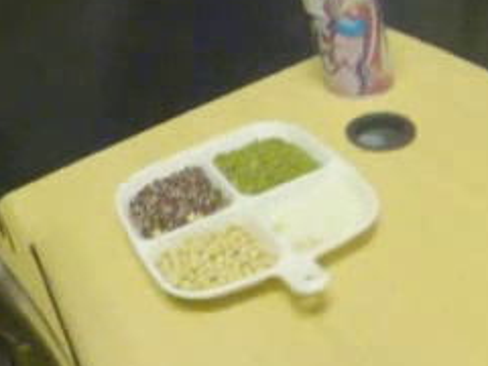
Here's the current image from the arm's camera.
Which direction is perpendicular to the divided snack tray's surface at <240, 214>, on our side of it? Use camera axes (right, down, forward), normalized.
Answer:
x=-0.19, y=-0.79, z=-0.58
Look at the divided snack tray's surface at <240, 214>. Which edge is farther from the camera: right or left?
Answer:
left
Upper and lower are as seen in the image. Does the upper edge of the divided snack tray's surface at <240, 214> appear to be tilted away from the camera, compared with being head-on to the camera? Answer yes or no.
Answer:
yes
